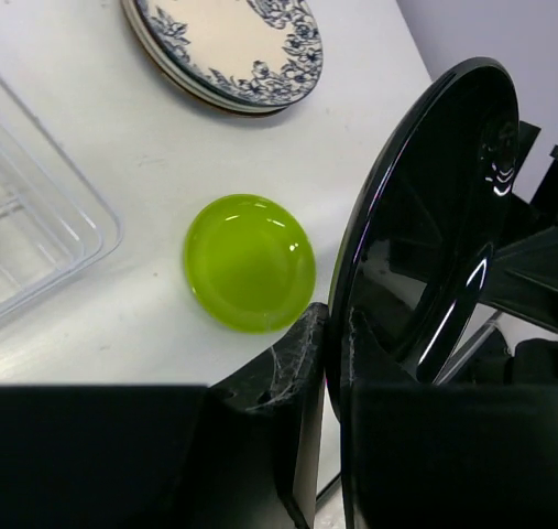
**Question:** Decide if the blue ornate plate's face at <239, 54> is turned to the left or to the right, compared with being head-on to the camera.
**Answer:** right

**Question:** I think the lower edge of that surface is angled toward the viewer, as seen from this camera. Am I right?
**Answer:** yes

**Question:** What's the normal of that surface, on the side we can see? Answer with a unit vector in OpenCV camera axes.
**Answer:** (0.49, -0.24, -0.84)

